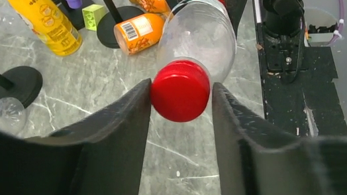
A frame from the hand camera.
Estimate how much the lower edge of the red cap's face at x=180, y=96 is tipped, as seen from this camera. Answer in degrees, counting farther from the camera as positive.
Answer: 32
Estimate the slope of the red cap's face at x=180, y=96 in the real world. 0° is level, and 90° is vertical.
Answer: 58°
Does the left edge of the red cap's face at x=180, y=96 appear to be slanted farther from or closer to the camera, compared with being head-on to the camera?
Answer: Farther from the camera
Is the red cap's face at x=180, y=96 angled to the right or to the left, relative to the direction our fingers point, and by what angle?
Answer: 4° to the left
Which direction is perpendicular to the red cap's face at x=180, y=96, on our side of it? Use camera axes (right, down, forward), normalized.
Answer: x=-0.14, y=0.52, z=-0.84
